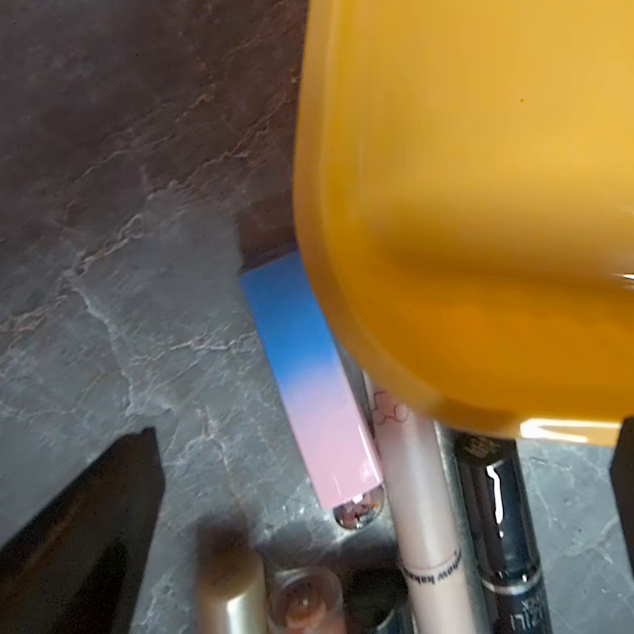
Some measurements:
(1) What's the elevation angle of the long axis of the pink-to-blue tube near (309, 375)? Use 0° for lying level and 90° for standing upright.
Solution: 1 degree
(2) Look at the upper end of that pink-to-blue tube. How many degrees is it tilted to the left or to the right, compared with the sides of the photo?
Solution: 20 degrees to the left
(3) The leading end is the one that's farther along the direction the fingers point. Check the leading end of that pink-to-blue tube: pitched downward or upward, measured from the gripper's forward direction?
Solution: upward
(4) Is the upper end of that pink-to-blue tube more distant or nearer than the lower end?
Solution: nearer
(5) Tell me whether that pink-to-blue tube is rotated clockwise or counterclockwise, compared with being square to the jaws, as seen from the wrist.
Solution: counterclockwise
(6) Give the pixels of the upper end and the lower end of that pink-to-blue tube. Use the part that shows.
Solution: (266, 261) and (356, 504)
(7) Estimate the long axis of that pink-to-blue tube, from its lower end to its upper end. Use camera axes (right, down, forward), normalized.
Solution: [-0.37, -0.89, -0.29]
